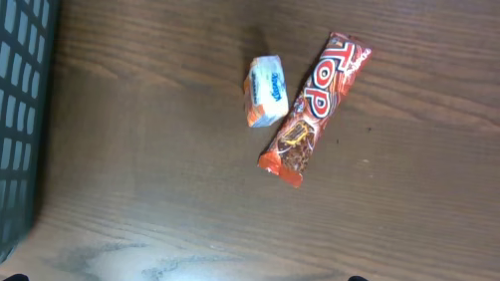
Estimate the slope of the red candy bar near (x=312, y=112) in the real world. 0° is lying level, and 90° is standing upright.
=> 2°
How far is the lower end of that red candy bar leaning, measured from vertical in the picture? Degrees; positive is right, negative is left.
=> -31
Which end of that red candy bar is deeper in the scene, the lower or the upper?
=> upper
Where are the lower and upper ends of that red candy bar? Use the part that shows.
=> (x=273, y=175) and (x=356, y=38)
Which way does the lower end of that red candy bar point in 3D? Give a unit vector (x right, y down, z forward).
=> [-0.50, 0.83, -0.24]
